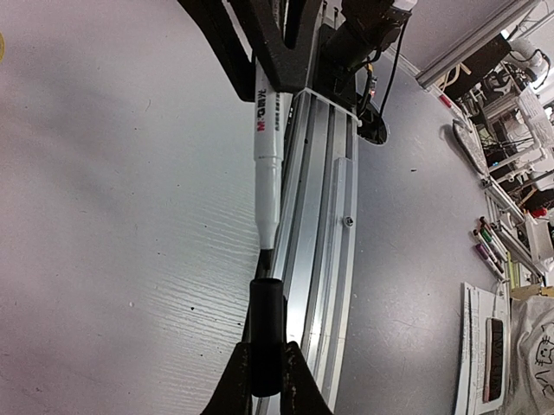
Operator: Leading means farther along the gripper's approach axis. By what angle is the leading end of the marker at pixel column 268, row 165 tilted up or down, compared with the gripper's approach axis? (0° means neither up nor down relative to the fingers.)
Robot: 62 deg up
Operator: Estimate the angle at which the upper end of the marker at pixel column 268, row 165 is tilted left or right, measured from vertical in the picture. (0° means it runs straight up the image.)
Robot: 0 deg
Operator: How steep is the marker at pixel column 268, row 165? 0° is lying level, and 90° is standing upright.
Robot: 20 deg
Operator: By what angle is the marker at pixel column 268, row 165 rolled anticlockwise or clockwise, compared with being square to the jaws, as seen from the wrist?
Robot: 1 deg clockwise
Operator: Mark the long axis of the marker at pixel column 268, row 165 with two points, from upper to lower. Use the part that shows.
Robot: column 269, row 60 and column 267, row 269
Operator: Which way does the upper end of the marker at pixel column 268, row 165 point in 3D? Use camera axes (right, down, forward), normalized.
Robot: [0.01, -1.00, 0.02]
